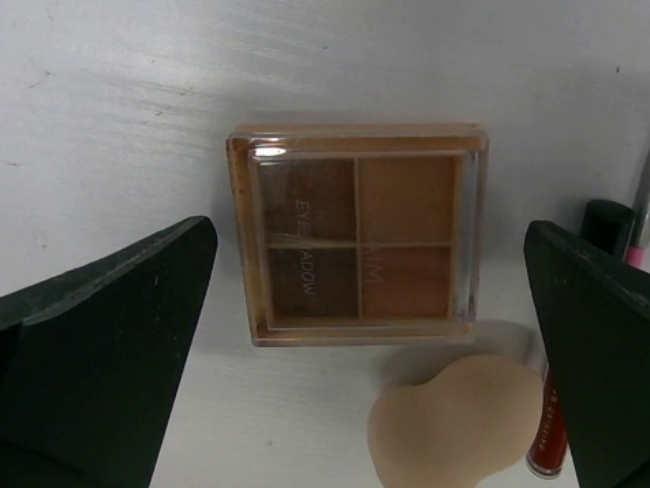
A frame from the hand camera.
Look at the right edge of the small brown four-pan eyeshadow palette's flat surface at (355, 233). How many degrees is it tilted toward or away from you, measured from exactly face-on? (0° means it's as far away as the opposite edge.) toward me by 1°
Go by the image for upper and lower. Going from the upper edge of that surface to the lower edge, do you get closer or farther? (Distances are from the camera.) farther
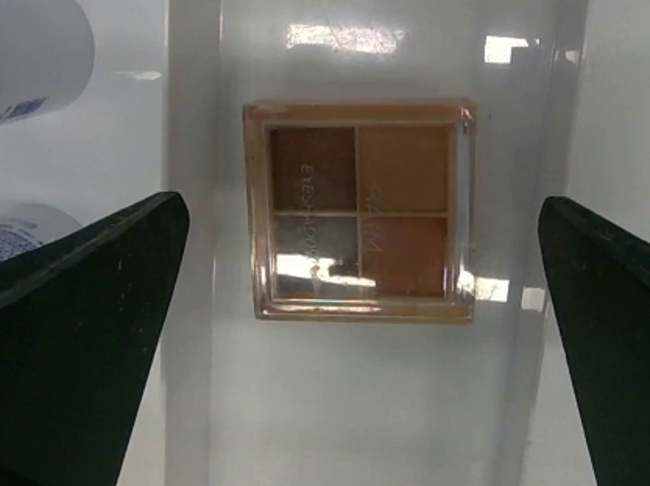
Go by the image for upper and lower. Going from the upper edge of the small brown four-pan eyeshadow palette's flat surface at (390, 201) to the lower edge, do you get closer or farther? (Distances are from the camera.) farther
